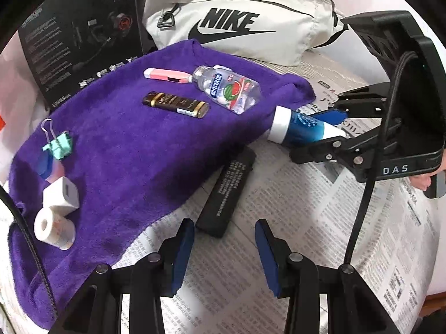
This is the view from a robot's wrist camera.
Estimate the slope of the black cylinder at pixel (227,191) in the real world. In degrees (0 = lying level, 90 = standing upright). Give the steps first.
Ends: lower (205,235); upper (248,147)
Axis, upper to lower (right, down, forward): [-0.42, 0.78, -0.46]
Up: [0.06, -0.54, -0.84]
Result: 3 degrees.
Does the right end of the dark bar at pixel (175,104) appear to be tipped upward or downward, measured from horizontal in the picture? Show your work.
Ends: right (208,113); left (143,97)
Result: Downward.
